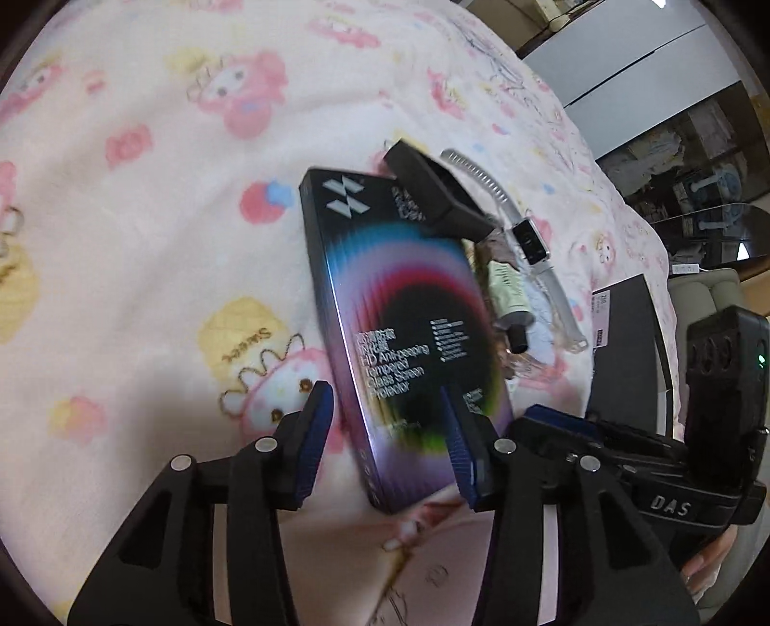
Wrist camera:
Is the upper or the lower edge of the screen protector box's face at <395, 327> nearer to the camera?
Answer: the lower edge
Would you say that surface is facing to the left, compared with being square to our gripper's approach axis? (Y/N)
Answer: N
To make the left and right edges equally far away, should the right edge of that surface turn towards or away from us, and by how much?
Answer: turn it towards us by 31°
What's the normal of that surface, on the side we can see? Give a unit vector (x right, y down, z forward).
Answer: [0.48, -0.25, -0.84]
